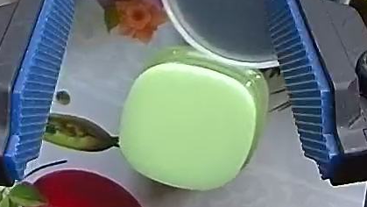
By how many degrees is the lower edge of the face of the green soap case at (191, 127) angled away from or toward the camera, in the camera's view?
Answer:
13 deg away from the camera
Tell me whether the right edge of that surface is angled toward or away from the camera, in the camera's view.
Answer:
toward the camera
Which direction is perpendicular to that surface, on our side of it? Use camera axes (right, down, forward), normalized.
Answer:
[-0.16, 0.18, -0.97]
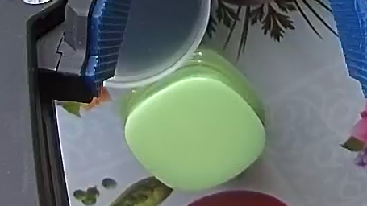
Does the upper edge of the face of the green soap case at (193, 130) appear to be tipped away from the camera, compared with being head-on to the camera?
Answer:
no
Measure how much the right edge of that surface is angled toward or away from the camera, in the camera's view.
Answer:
2 deg away from the camera
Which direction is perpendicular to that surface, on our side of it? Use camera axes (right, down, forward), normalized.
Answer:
[0.02, 0.33, -0.94]
